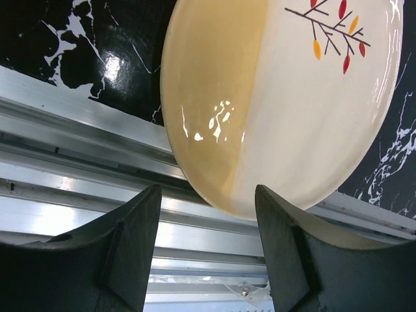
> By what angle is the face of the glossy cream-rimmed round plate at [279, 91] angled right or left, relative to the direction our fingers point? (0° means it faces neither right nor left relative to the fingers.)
28 degrees right
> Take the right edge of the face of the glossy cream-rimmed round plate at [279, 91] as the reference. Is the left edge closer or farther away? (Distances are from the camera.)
Closer
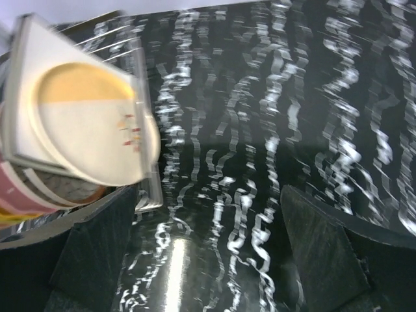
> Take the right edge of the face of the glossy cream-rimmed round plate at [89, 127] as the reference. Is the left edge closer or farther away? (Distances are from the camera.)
Closer
